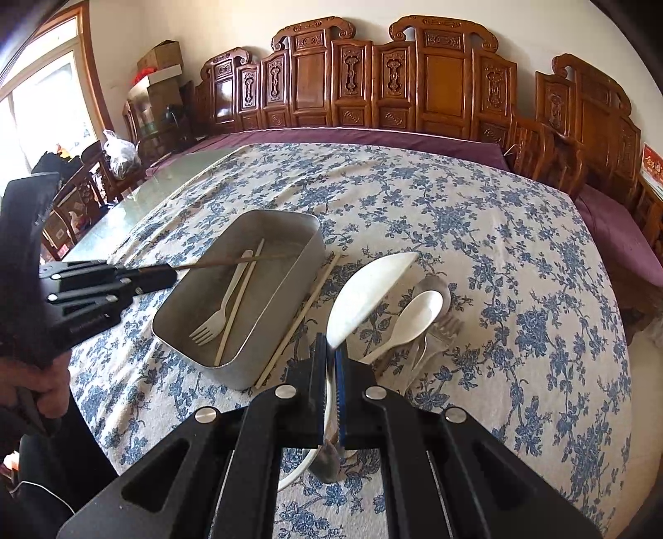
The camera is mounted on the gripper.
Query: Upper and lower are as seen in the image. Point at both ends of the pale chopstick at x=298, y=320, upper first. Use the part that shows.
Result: x=340, y=252 and x=257, y=387
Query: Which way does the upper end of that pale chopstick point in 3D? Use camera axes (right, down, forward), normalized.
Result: (0.42, -0.68, 0.59)
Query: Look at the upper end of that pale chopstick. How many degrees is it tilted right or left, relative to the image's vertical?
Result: 32 degrees right
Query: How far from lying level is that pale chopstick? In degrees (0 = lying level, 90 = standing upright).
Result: 0 degrees
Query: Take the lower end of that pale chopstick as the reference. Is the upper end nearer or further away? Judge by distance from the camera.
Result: Further away
